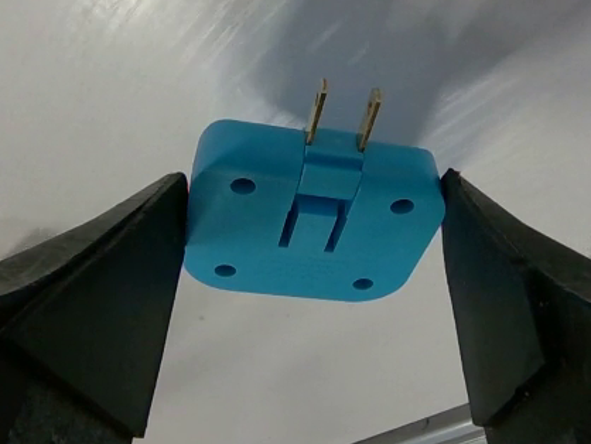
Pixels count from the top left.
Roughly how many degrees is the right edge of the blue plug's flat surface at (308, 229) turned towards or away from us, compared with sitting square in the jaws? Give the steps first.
Normal (right, down, forward): (-0.03, 0.77, -0.64)
Line between the fingertips: (1.00, 0.01, -0.08)
Result: Away from us by 2°.
